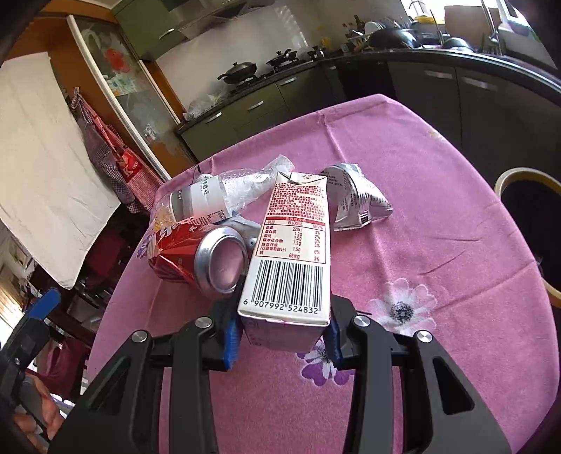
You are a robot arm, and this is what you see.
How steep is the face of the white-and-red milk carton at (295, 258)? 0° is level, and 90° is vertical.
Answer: 27 degrees
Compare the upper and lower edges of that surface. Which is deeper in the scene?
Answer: The upper edge
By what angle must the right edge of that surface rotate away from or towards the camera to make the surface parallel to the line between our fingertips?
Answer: Turn it towards the camera by 2 degrees
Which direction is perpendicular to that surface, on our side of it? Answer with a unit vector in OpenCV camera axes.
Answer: x=0.05, y=-0.71, z=-0.71
